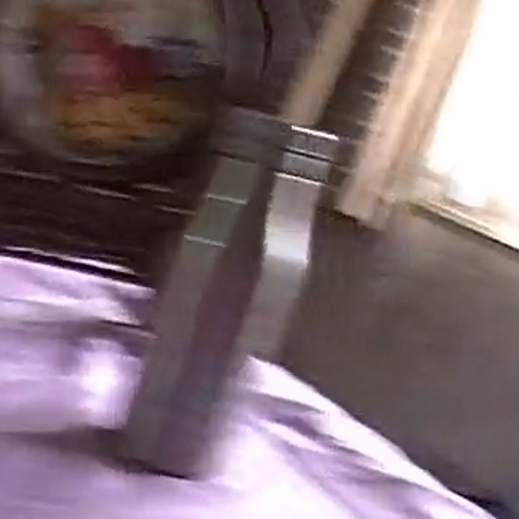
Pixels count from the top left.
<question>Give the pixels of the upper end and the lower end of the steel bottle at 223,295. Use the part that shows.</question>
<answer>293,117 and 154,475</answer>
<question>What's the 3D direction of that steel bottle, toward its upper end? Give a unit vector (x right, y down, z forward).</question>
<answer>[0.36, -0.93, 0.00]</answer>
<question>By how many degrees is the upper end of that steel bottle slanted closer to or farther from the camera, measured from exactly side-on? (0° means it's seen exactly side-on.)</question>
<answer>3° closer.</answer>
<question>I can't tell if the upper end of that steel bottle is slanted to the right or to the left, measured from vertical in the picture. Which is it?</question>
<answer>Right.</answer>
